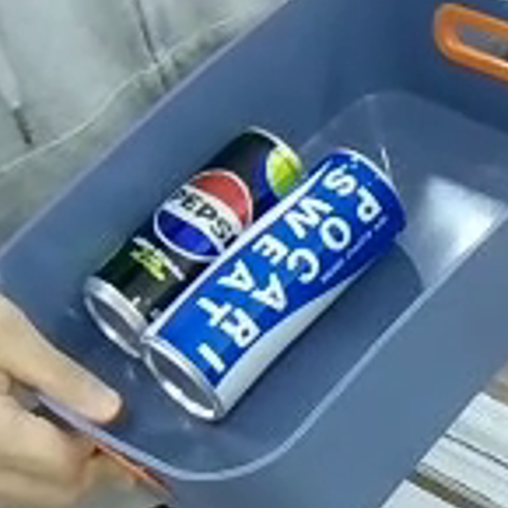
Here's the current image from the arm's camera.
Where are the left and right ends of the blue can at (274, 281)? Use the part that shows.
(167, 391) and (385, 175)
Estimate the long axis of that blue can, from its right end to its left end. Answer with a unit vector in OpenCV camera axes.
x=-0.68, y=0.65, z=-0.33
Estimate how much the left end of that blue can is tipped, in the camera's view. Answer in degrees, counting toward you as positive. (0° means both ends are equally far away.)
19
